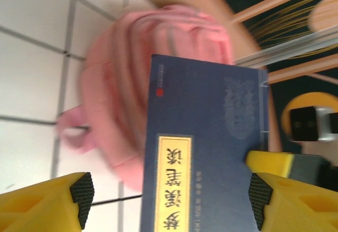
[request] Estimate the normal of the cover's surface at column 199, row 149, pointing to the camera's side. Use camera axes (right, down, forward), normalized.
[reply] (0.25, -0.11, -0.96)
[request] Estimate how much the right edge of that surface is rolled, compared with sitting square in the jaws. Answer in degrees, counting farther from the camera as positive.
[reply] 15
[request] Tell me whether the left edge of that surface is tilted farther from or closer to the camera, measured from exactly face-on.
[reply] closer to the camera
